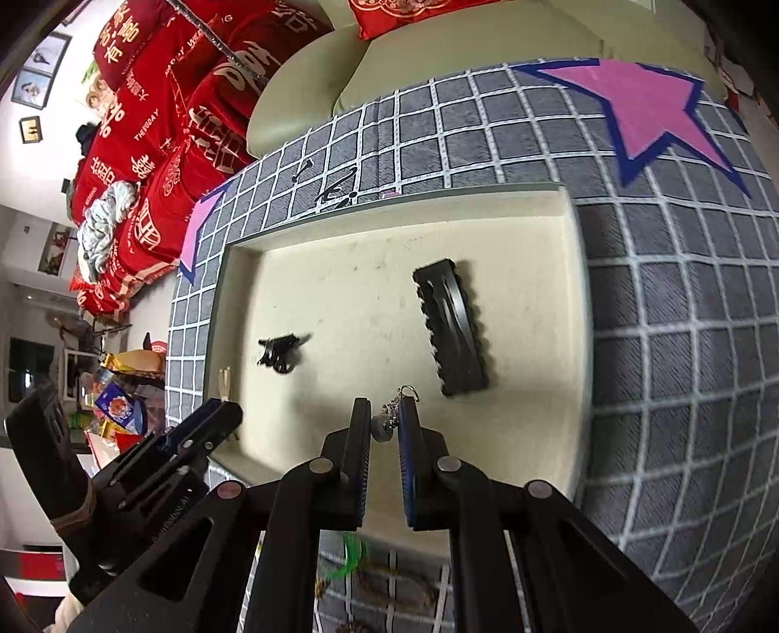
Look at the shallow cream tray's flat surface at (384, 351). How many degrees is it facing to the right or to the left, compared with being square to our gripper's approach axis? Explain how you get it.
Normal (right, down, forward): x=-0.43, y=-0.20, z=-0.88
Fingers: x=-0.03, y=-0.20, z=0.98
Result: To the left by 30°.
